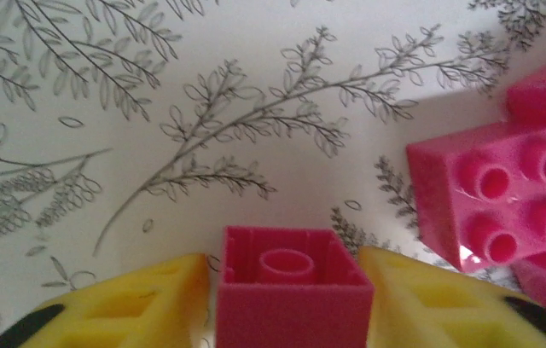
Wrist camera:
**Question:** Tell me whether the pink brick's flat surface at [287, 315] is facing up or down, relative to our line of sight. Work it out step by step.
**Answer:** Normal (right, down, forward): (0.06, 0.22, -0.97)
Result: Down.

